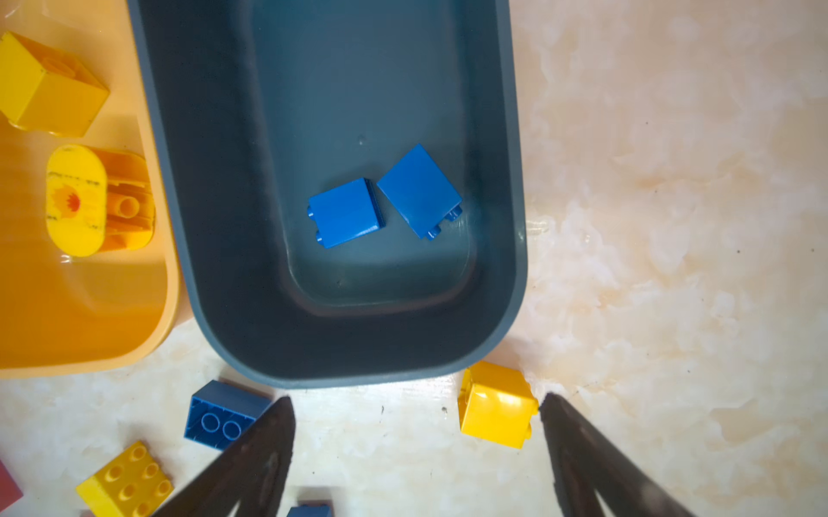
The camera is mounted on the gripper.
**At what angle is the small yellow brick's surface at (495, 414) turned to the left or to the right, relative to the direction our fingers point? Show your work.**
Normal (right, down, forward): x=-0.09, y=0.13, z=-0.99
Fingers: x=0.00, y=-0.48, z=0.88
Result: Left by 5°.

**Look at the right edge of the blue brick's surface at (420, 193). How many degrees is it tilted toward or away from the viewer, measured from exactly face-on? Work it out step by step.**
Normal (right, down, forward): x=-0.07, y=0.16, z=-0.98
Result: Toward by 3°.

